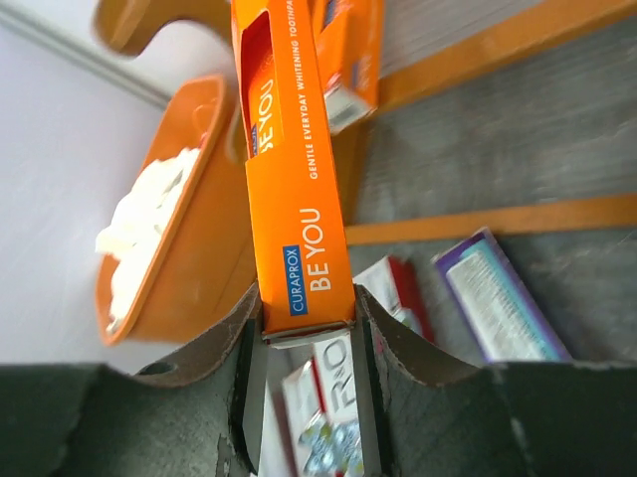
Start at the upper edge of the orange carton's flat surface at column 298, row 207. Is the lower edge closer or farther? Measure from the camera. Closer
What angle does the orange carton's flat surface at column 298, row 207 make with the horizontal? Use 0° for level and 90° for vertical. 48°
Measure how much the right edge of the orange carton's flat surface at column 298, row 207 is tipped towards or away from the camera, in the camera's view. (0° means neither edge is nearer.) Towards the camera by 3°
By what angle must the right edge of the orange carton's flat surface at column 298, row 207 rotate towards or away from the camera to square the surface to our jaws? 0°
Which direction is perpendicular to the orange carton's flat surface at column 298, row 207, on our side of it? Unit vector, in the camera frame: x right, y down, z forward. (0.01, -0.29, -0.96)
